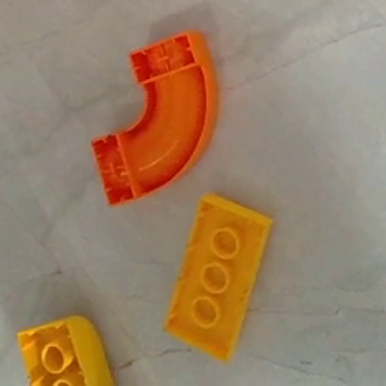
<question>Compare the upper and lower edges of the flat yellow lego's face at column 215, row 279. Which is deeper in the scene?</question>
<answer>the lower edge</answer>
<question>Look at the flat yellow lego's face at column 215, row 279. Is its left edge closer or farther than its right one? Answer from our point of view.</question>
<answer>farther</answer>
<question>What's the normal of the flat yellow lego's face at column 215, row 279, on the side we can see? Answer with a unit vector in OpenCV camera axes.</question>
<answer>x=-0.37, y=0.19, z=-0.91</answer>
